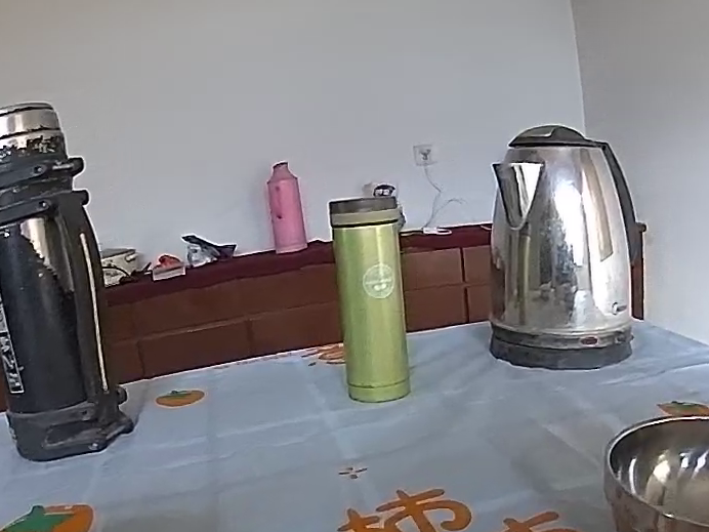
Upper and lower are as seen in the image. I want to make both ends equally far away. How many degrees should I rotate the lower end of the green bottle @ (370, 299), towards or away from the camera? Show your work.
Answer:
Ends: lower (380, 401); upper (360, 197)
Axis, upper to lower (right, down, forward): (0.10, 0.99, 0.08)
Result: turn it 8 degrees towards the camera
